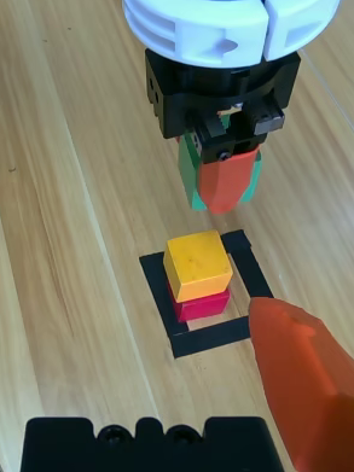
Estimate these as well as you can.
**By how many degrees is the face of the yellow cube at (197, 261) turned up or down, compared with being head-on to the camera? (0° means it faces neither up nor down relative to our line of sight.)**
26 deg up

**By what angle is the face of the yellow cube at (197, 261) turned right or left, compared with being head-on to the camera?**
7 deg right

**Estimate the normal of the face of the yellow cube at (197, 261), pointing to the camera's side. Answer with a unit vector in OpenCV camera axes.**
x=0.07, y=-0.48, z=-0.87

